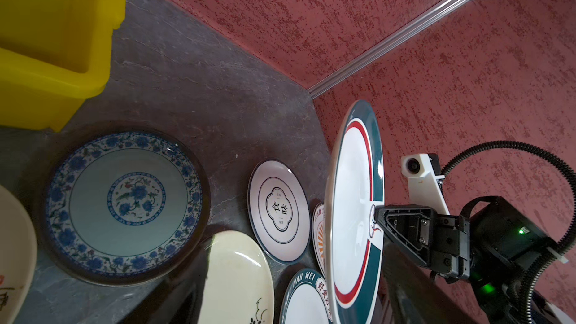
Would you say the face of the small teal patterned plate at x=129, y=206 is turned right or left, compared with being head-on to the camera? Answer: Right
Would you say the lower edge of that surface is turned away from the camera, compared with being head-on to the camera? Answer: Nope
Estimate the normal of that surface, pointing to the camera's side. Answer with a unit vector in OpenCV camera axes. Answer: (0.78, -0.36, -0.52)
